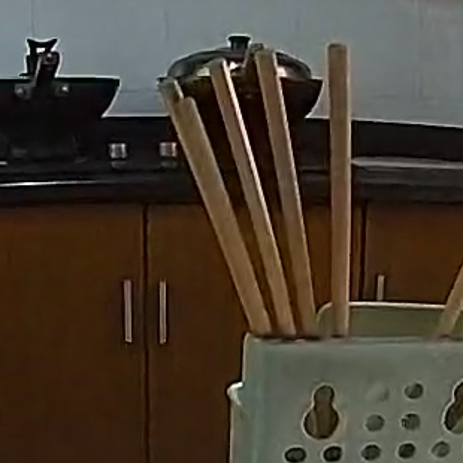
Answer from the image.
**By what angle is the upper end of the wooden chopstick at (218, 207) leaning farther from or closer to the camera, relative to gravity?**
25 deg closer to the camera

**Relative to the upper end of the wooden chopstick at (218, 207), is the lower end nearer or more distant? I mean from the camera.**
More distant

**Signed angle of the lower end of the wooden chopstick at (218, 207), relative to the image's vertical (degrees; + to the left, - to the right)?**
-20

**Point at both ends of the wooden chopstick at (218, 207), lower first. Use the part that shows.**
(263, 336) and (171, 79)

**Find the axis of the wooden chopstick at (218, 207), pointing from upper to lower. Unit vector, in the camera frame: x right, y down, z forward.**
(0.28, 0.82, 0.51)

